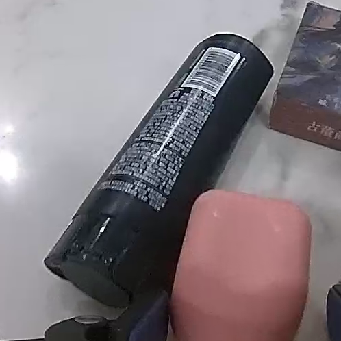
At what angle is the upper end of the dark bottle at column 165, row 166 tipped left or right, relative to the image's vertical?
right by 31°
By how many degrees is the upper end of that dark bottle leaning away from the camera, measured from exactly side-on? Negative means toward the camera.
36
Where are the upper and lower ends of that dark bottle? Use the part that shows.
column 245, row 39 and column 89, row 296
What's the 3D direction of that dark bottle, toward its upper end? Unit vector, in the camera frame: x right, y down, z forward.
[0.43, -0.72, 0.54]
